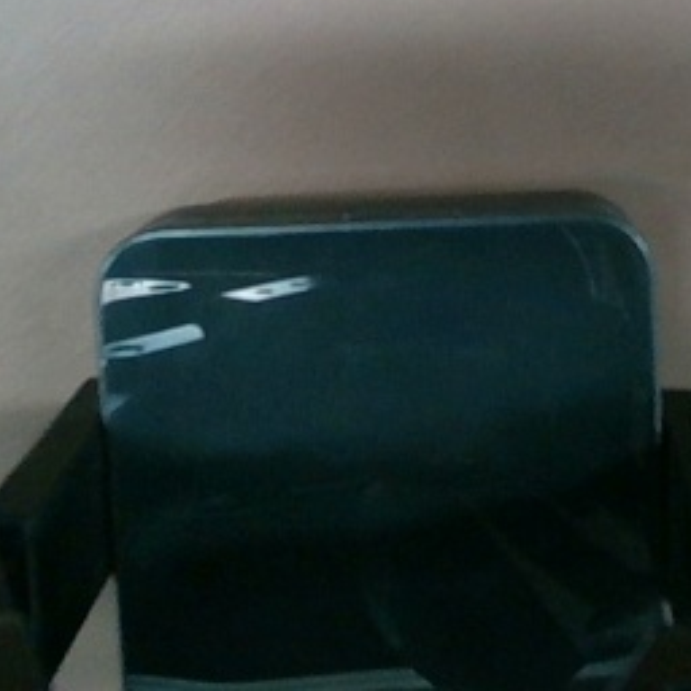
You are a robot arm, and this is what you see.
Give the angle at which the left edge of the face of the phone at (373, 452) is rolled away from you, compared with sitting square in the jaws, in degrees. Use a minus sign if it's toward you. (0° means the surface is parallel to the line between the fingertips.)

-1

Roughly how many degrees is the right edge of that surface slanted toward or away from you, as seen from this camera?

4° toward

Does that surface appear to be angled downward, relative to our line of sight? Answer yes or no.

yes

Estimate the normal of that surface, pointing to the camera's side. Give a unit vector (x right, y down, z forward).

x=-0.10, y=0.24, z=-0.97

